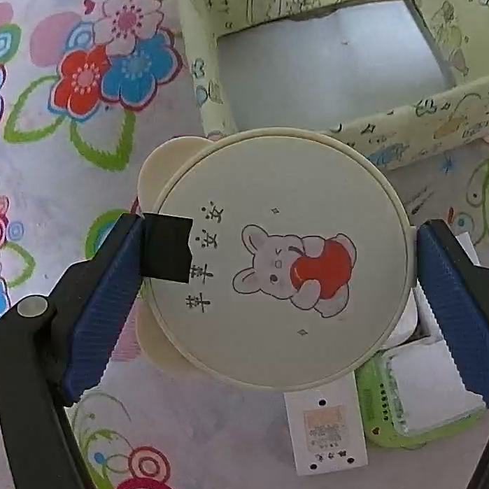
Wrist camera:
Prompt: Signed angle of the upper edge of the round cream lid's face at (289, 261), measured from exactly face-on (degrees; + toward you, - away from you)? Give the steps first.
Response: Normal (right, down, forward): (-0.04, 0.03, -1.00)
Result: 4

